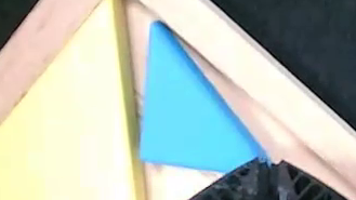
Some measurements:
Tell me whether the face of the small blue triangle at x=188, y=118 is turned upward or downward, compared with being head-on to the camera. downward
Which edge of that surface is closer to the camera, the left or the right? the right edge
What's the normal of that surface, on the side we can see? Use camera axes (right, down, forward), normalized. x=-0.23, y=0.23, z=-0.94
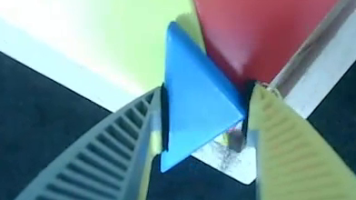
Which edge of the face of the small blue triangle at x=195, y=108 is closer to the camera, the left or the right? the right edge
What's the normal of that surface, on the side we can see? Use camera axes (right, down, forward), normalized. x=-0.34, y=0.37, z=-0.87
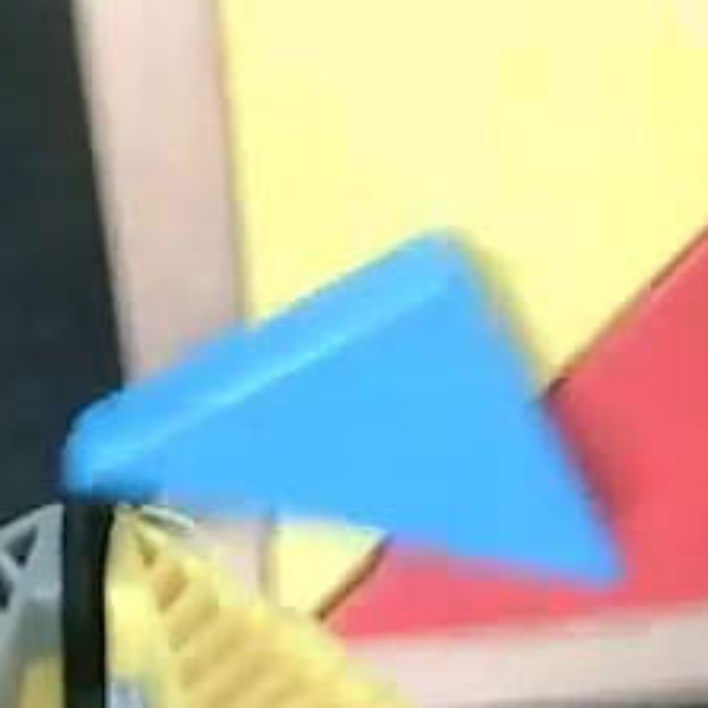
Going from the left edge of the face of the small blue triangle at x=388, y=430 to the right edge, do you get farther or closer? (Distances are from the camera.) farther
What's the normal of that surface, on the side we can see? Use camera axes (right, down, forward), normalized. x=0.11, y=0.50, z=-0.86
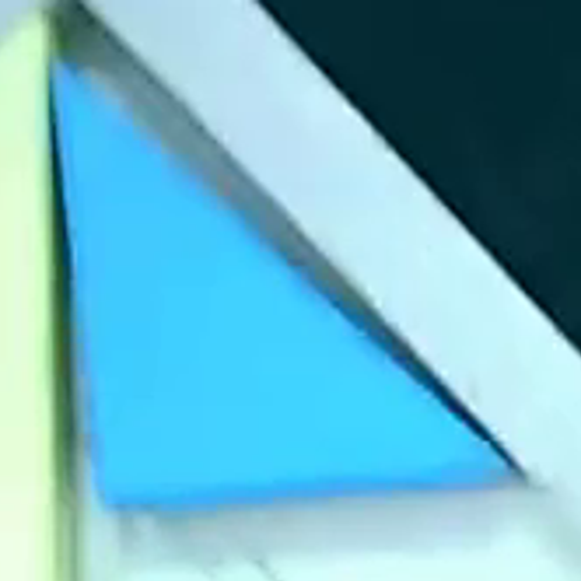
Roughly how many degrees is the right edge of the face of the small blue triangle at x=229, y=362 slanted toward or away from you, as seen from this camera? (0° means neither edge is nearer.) 5 degrees toward me
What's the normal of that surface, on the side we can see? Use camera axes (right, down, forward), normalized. x=-0.04, y=-0.19, z=-0.98
